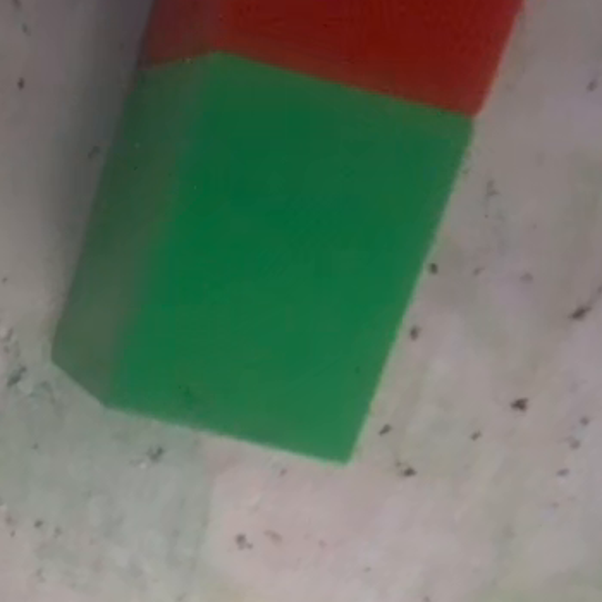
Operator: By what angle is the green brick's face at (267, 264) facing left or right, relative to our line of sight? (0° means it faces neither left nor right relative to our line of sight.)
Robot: 20° right
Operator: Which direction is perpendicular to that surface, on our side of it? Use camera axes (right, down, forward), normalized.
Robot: x=0.36, y=0.15, z=-0.92
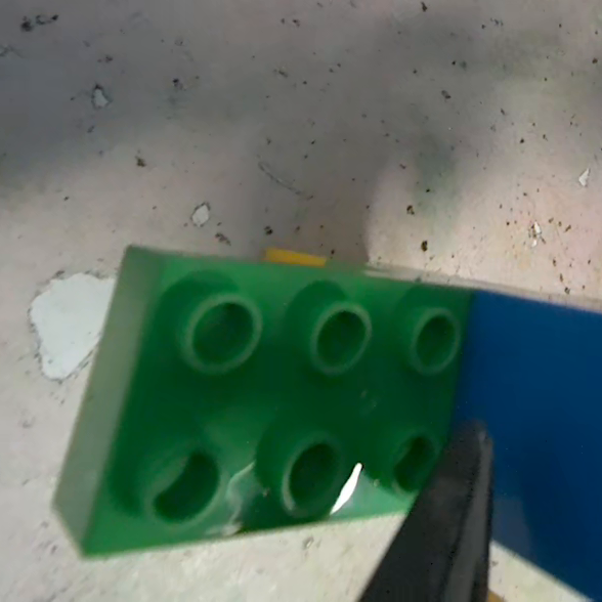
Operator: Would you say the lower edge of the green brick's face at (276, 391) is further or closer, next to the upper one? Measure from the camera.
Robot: further
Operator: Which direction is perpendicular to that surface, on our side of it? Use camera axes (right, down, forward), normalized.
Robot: x=0.32, y=0.17, z=-0.93
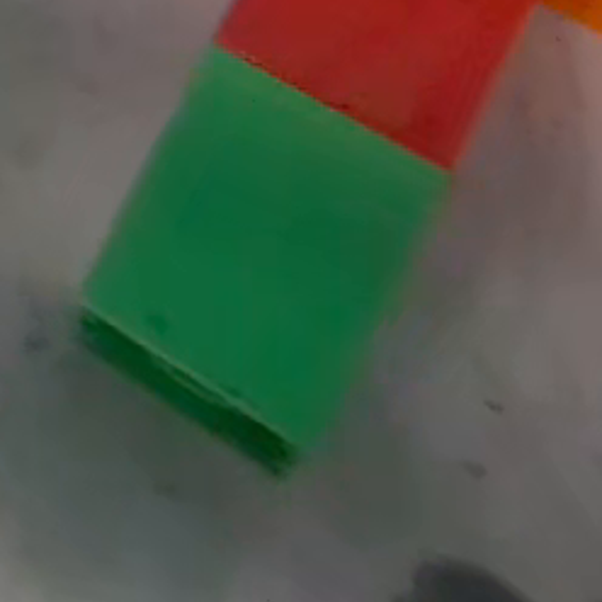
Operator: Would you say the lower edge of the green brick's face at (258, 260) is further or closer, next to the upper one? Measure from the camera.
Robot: closer
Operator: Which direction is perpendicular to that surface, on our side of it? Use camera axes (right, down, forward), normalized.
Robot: x=0.13, y=-0.22, z=-0.97
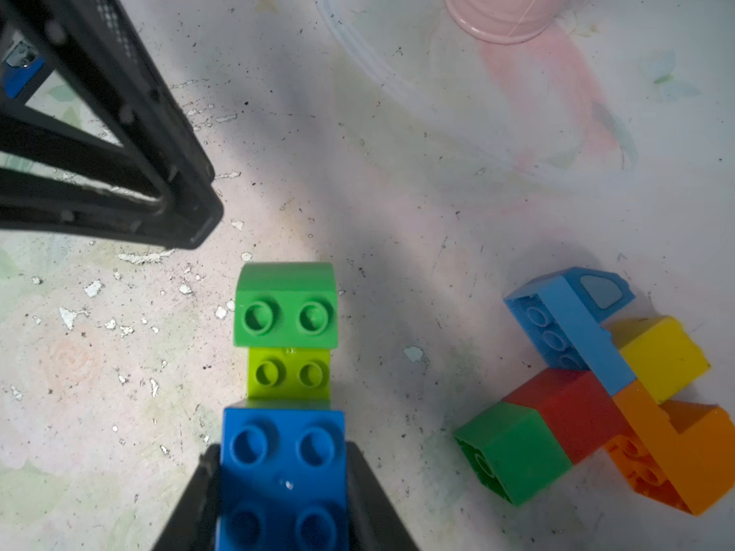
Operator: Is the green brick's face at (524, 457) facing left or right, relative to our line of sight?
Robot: right
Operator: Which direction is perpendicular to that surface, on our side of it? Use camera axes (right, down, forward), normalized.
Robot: x=0.26, y=-0.19, z=-0.95
